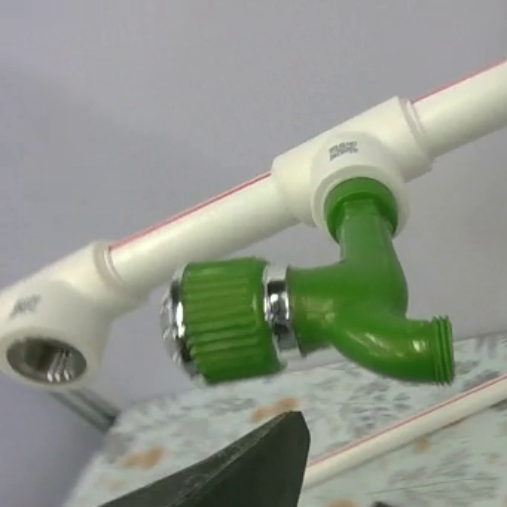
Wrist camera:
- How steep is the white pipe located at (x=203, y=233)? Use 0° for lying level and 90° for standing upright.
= 2°
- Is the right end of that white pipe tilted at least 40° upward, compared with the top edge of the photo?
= no
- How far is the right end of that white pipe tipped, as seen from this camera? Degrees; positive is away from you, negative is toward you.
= -23
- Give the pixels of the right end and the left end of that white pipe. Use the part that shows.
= (x=283, y=197) and (x=115, y=272)
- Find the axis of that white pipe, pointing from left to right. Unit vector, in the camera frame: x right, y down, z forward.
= x=0.85, y=-0.41, z=-0.33
